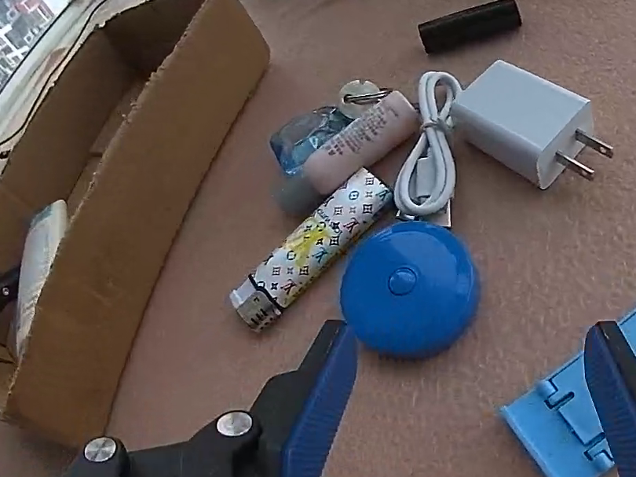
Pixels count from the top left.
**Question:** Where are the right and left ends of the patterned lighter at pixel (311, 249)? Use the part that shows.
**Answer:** (382, 181) and (241, 318)

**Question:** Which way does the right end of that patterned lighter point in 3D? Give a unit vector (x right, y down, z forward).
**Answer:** x=0.73, y=-0.69, z=-0.04

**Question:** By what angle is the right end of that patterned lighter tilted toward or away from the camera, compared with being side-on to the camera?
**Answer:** 4 deg toward the camera.

